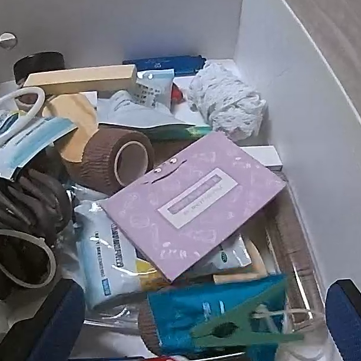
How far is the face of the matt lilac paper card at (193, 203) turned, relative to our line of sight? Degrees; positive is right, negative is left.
-1
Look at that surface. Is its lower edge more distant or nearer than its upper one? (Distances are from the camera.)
nearer
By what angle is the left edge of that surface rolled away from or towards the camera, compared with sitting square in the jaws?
1° towards
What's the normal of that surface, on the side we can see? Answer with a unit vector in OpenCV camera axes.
x=-0.04, y=-0.63, z=-0.77
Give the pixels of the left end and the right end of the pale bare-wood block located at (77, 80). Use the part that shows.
(18, 84) and (136, 78)
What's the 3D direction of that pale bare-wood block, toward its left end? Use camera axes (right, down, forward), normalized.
x=-0.99, y=-0.04, z=0.13
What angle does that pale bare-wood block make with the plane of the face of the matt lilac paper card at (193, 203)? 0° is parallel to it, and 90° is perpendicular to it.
2°
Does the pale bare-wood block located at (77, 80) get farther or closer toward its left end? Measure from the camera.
farther
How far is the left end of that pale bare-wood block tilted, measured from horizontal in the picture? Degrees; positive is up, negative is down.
-3
